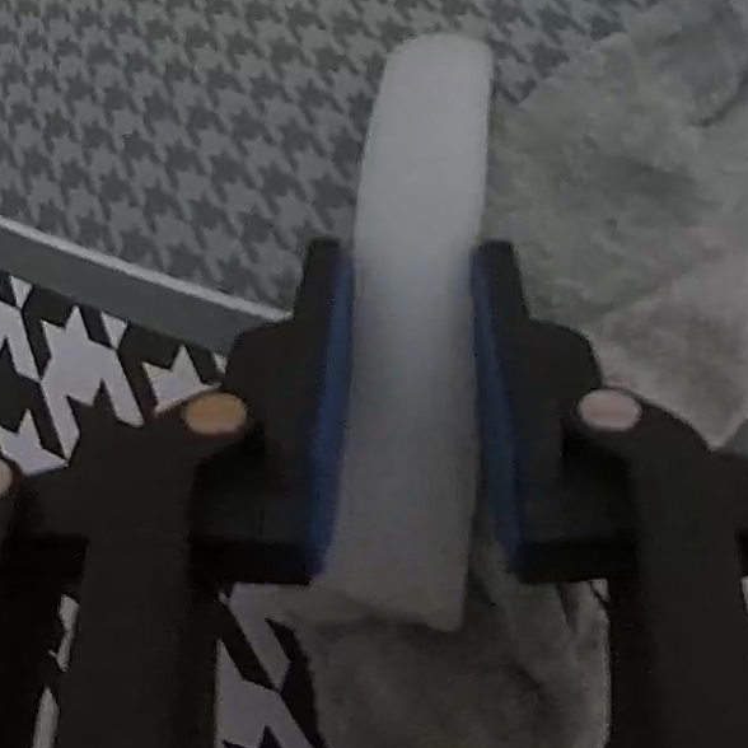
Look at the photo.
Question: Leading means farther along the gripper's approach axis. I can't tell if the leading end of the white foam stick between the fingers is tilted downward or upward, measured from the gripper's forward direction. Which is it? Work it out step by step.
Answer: Ends: upper (428, 34); lower (401, 626)
Axis, lower to upper (right, down, forward): x=0.07, y=-0.93, z=0.36
Fingers: x=0.04, y=-0.61, z=0.79
Result: Up

